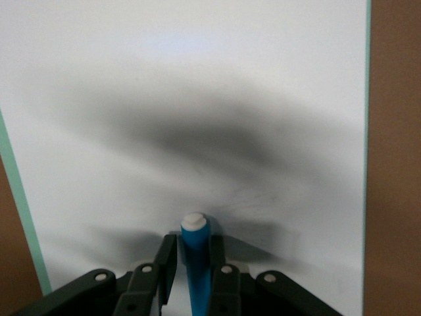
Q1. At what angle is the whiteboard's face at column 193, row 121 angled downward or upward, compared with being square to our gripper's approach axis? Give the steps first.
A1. Normal (right, down, forward): x=-0.07, y=0.21, z=-0.97
Fingers: x=0.00, y=-0.11, z=0.99
Result: Down by 6°

